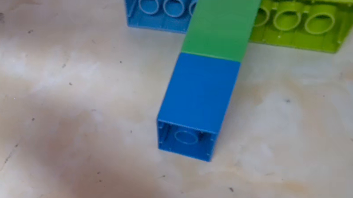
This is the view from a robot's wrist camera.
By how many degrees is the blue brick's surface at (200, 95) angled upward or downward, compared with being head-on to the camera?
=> 35° upward
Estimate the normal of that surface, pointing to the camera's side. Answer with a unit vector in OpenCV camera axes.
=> (-0.01, -0.57, -0.82)
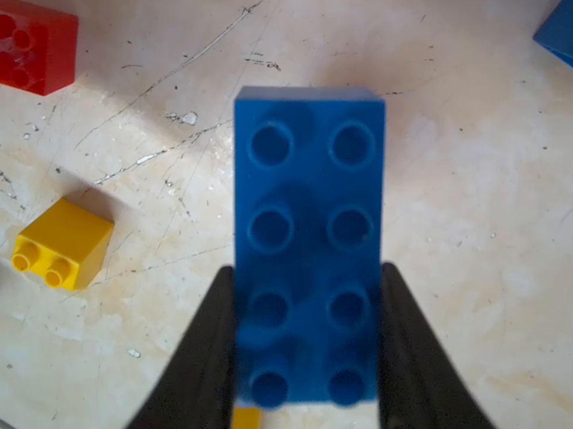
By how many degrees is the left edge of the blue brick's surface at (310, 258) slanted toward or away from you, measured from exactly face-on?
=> 4° toward me
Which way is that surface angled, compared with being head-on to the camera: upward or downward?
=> downward
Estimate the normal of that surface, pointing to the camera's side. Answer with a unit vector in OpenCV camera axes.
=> (0.01, 0.37, -0.93)
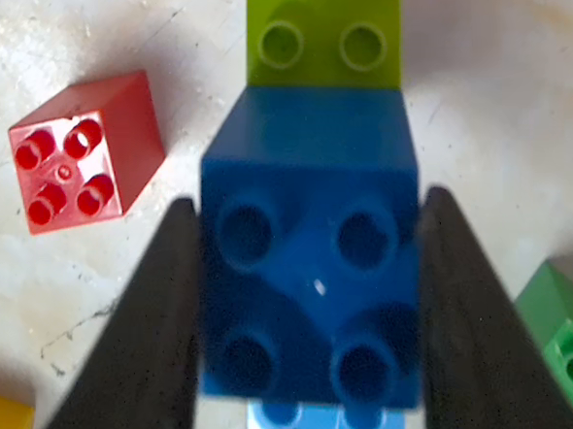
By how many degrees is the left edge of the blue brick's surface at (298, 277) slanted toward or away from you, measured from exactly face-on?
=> 2° away from me
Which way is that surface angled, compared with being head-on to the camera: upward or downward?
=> downward
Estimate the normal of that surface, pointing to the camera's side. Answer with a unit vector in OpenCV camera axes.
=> (-0.04, 0.38, -0.92)
